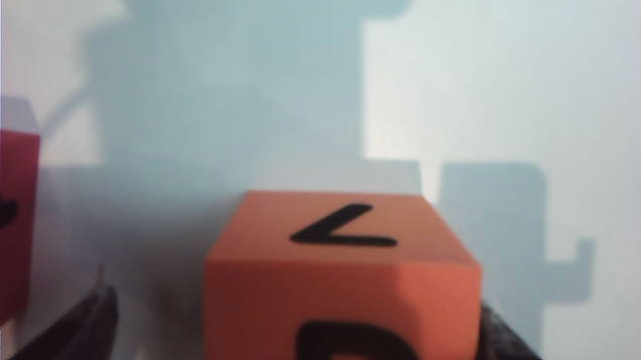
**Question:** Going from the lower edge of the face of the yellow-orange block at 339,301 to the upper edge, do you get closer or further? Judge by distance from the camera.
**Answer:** Closer.

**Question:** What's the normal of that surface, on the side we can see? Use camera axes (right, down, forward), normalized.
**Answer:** (-0.02, 0.19, -0.98)

